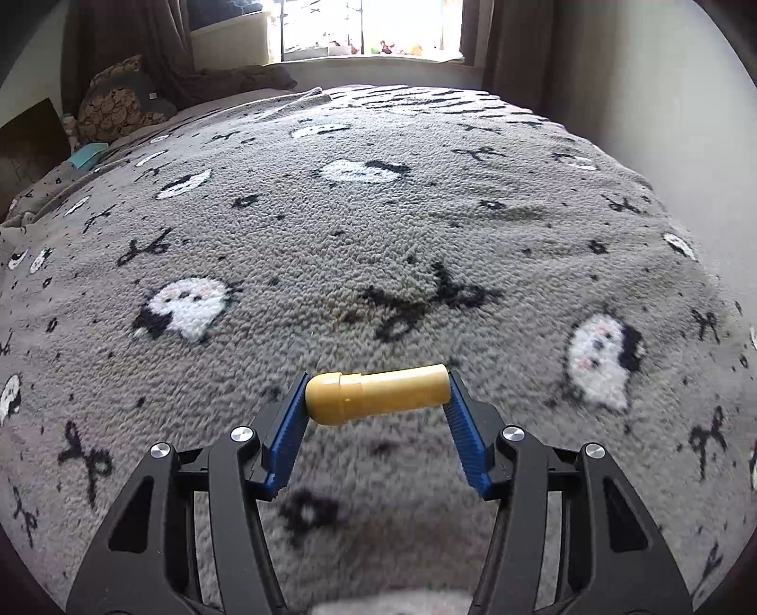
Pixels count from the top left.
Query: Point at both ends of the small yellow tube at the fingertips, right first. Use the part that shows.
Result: (x=450, y=382) and (x=305, y=403)
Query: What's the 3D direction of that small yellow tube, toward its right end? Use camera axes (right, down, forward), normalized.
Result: (0.99, -0.14, 0.06)
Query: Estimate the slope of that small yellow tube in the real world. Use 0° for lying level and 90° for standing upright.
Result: 2 degrees
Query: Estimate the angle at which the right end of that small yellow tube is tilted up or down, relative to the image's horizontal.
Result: Up by 8 degrees
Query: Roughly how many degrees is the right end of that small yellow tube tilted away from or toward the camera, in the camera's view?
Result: Away from the camera by 1 degree
